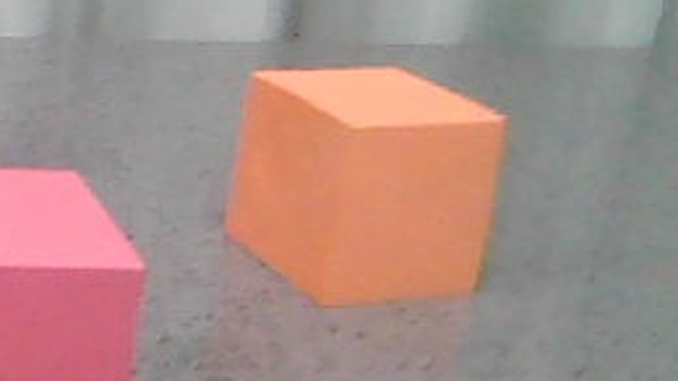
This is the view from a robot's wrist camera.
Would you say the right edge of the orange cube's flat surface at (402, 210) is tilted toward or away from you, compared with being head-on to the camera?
Away from me
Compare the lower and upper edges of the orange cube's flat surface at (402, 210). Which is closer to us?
The upper edge
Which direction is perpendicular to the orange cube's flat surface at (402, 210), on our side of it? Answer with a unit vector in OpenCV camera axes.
[0.57, 0.36, -0.74]
